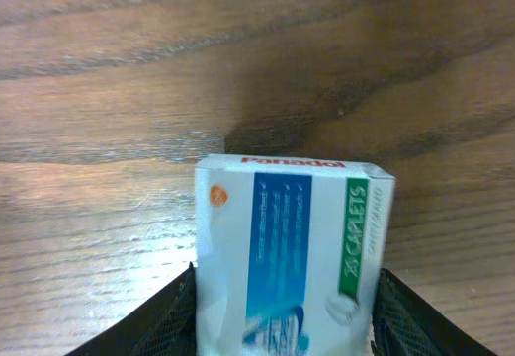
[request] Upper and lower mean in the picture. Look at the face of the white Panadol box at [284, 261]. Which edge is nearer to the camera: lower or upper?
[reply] The upper edge
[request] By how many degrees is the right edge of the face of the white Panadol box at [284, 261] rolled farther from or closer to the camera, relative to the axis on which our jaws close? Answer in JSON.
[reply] {"direction": "farther", "degrees": 3}
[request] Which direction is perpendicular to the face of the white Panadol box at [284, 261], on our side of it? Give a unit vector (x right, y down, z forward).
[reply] (-0.05, 0.12, -0.99)
